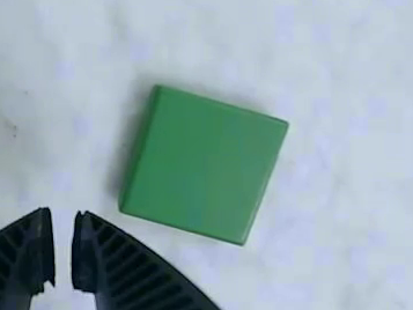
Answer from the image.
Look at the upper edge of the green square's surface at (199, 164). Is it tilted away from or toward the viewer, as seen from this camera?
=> toward
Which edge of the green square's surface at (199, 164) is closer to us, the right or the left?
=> left
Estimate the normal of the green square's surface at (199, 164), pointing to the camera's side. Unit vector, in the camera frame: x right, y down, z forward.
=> [0.19, 0.17, -0.97]
